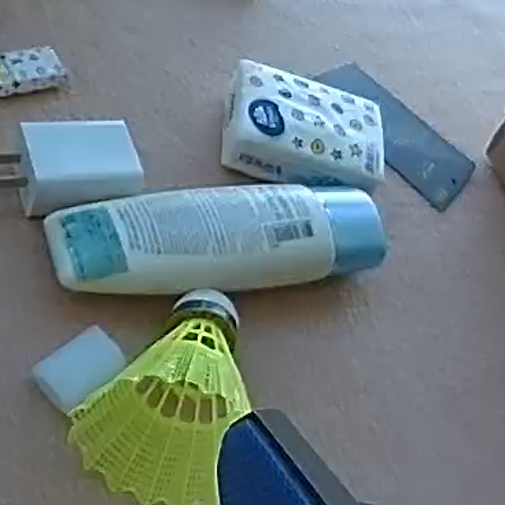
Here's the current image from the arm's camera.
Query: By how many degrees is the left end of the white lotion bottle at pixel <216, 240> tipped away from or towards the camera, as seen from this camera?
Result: 24° towards the camera
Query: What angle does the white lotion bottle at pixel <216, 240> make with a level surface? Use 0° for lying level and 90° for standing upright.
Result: 4°
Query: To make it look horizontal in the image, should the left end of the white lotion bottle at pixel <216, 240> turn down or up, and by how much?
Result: Turn it 4° up
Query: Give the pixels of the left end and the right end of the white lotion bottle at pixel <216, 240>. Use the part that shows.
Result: <45, 250> and <385, 227>
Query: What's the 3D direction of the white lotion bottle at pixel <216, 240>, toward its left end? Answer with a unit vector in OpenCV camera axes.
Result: x=-0.90, y=0.06, z=-0.43
